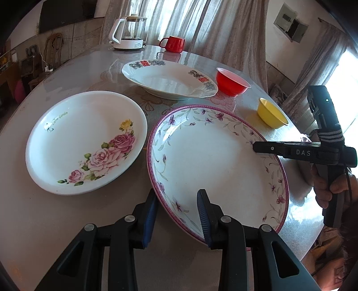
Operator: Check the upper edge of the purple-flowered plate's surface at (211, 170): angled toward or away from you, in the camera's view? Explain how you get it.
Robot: Normal (right, down, forward): [0.29, -0.62, -0.73]
Result: away from me
